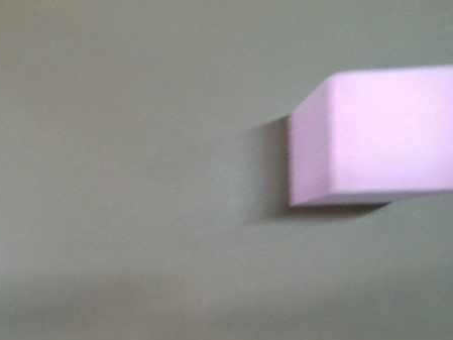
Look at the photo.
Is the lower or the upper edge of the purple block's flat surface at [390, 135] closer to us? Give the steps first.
Normal (right, down, forward): (0.14, -0.18, -0.97)
Result: Lower.
